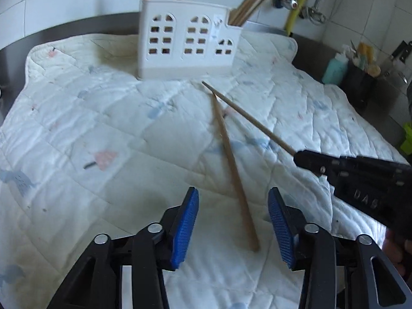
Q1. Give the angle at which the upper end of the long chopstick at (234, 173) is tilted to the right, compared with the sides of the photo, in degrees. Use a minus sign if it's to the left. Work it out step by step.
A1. Ends: upper (213, 94); lower (256, 251)
Result: -15

